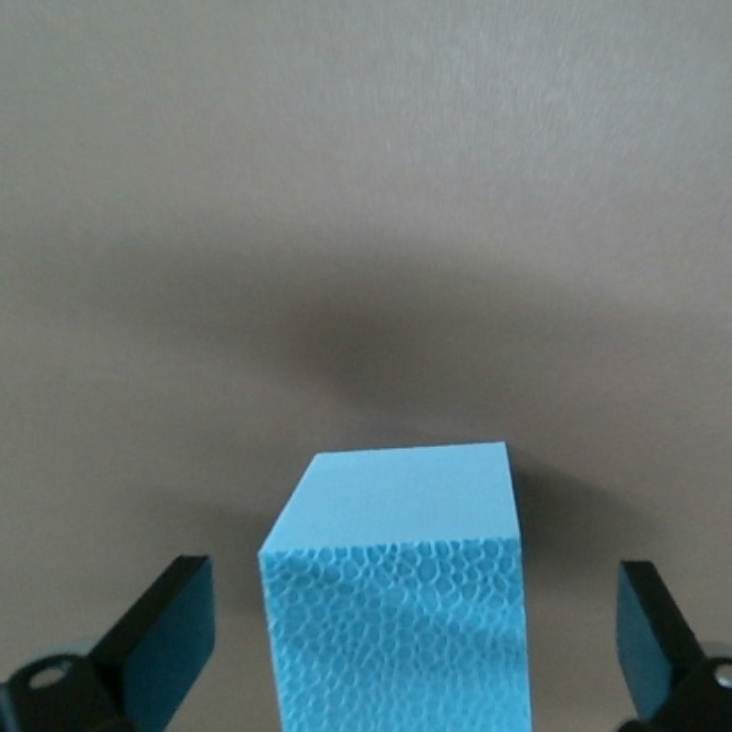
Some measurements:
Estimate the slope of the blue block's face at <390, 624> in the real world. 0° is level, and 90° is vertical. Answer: 2 degrees.
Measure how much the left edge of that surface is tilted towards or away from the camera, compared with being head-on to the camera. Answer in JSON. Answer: {"direction": "away", "degrees": 7}
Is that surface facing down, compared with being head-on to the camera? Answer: Yes.
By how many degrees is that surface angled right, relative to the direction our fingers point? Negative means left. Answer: -1
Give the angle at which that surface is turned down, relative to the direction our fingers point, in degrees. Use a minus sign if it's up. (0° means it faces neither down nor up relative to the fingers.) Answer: 5
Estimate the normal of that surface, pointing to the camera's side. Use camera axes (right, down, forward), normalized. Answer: [-0.15, 0.24, -0.96]
